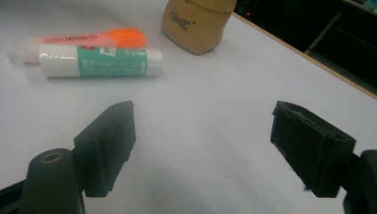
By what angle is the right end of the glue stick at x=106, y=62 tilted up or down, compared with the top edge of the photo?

down by 1°

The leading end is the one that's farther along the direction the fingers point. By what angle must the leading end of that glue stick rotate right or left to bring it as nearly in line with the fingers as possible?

turn it left by 64°

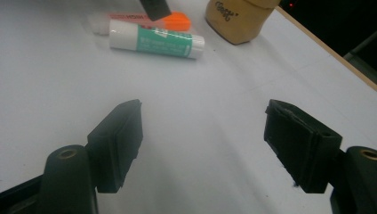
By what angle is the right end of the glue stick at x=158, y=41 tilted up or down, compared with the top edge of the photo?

down by 9°

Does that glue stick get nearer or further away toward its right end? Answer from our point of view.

further away

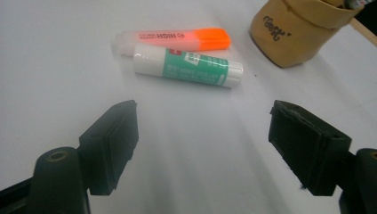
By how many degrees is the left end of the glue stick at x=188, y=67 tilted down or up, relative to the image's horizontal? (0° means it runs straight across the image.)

up by 10°

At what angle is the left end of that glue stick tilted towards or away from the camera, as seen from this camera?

towards the camera by 8°

